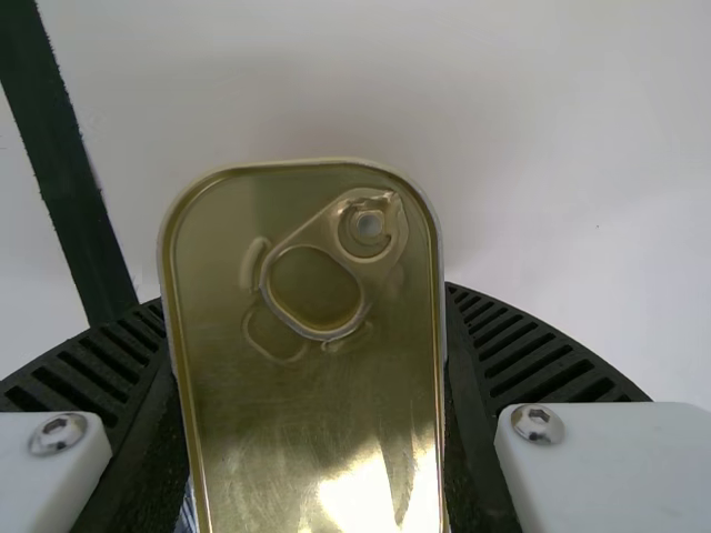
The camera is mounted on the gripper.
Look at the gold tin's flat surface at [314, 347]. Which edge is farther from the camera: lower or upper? the lower edge
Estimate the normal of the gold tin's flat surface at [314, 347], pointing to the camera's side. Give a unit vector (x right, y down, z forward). x=0.07, y=0.09, z=-0.99
